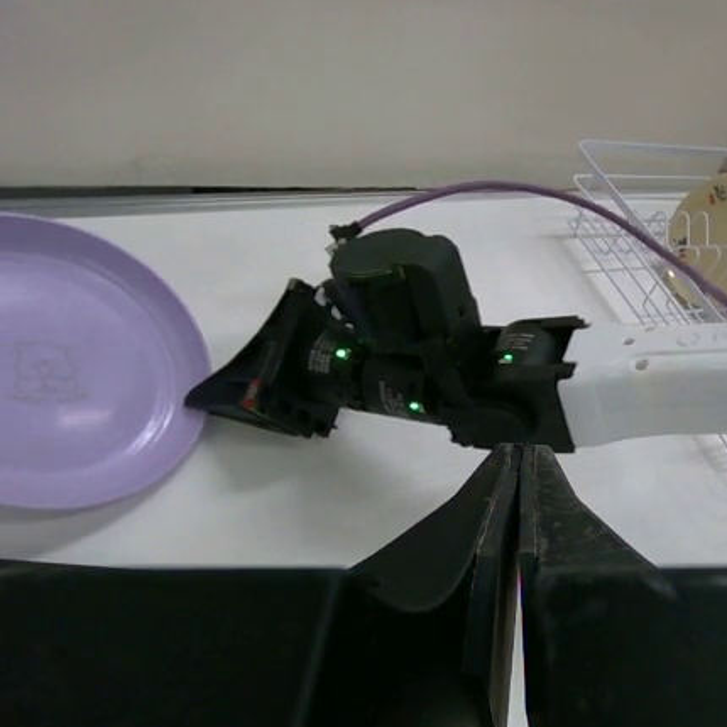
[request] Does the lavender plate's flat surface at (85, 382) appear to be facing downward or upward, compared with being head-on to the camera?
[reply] up
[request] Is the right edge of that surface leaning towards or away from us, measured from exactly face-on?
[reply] away
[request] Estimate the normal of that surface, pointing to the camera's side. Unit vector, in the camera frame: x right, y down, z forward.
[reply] (0.44, -0.45, -0.78)
